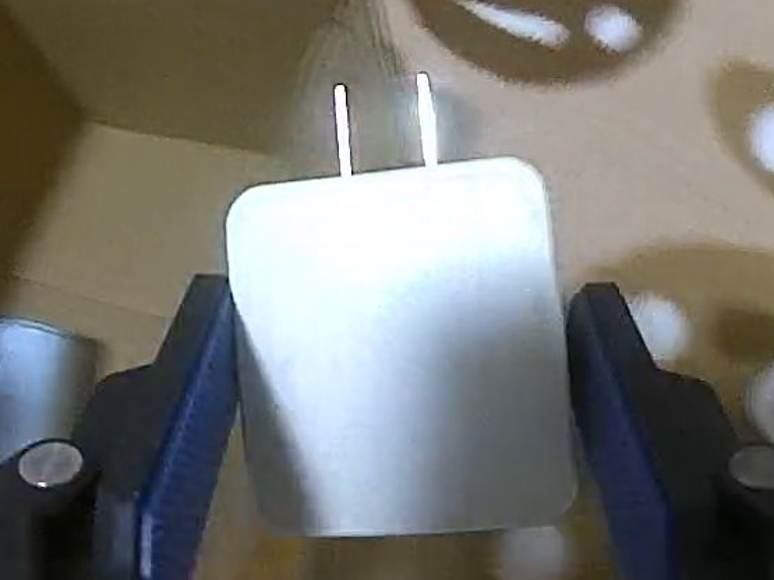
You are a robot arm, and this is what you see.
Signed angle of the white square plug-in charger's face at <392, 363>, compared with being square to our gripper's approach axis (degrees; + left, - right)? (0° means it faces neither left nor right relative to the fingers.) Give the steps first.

Normal (right, down, forward): (-0.16, 0.01, -0.99)
Fingers: (0.01, -0.48, 0.88)
Result: 10

